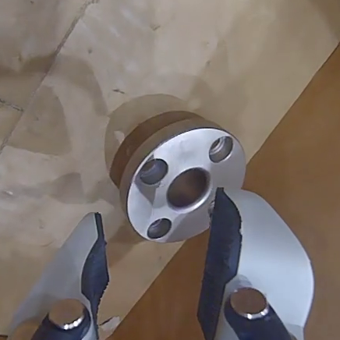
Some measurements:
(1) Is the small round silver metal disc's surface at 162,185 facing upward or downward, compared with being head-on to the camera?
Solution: Downward.
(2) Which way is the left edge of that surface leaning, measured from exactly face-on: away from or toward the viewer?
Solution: Toward the viewer.
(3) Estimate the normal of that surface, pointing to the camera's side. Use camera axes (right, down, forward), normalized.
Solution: x=0.42, y=0.48, z=-0.77
